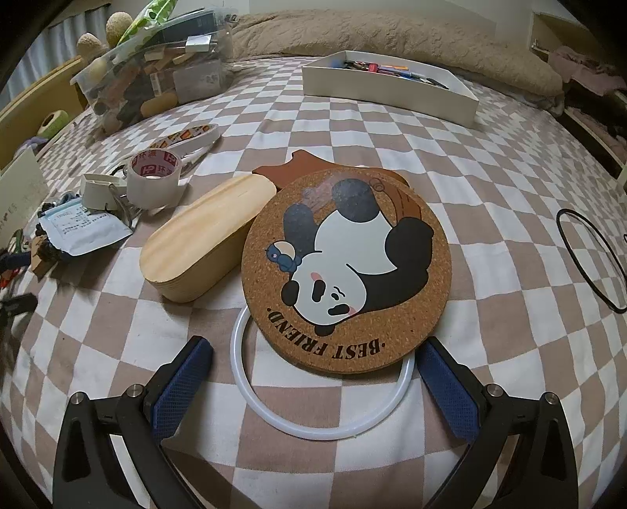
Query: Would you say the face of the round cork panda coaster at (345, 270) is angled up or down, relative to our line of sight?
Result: Up.
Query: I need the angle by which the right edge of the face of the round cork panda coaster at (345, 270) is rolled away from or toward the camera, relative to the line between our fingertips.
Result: Toward the camera by 6 degrees.
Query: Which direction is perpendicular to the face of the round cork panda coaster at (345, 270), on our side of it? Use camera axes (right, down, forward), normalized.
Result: [-0.12, -0.34, -0.93]
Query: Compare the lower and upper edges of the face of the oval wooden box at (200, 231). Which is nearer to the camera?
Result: The lower edge.
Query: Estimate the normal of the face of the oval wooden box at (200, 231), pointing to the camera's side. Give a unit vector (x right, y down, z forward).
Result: [-0.01, -0.58, -0.82]
